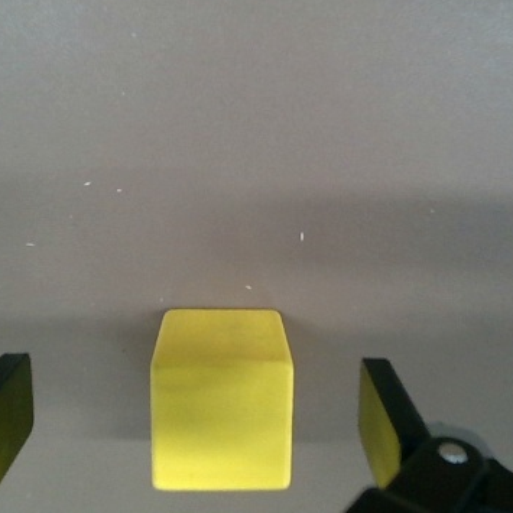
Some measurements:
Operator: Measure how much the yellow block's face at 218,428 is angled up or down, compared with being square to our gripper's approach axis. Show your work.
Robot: Normal (right, down, forward): (0.03, 0.27, -0.96)
Fingers: (-0.04, -0.27, 0.96)
Result: 0 degrees
